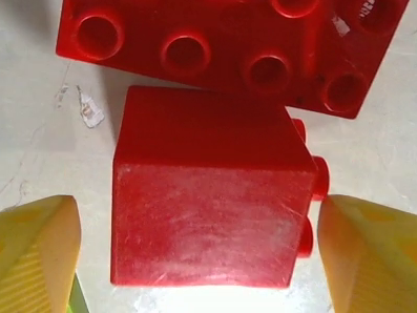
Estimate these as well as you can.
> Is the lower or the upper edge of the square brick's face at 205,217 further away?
lower
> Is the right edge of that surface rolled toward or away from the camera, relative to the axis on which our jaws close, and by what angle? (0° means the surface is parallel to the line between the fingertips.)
away by 4°
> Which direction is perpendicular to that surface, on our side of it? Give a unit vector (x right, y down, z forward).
[0.09, 0.56, -0.82]
